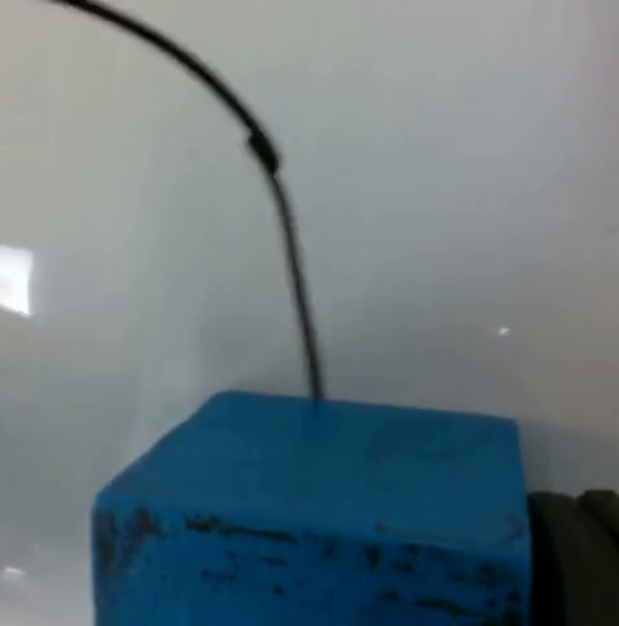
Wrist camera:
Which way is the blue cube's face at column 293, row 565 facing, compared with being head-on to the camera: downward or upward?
Downward.
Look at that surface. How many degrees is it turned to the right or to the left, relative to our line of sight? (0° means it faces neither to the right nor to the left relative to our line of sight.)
To the left by 16 degrees.
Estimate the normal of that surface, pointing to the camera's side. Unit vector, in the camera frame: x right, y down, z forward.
x=-0.24, y=0.12, z=-0.96
